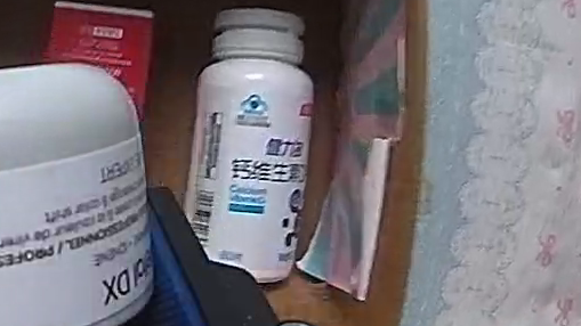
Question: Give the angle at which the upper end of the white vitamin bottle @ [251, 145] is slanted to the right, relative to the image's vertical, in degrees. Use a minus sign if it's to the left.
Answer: 1

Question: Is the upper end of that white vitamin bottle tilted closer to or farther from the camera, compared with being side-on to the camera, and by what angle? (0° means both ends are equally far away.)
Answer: Closer to the camera by 1 degree.

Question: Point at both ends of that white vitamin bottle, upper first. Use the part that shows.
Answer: [250, 8] and [246, 281]

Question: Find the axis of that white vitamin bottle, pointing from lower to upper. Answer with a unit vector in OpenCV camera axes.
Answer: x=0.00, y=-1.00, z=-0.05

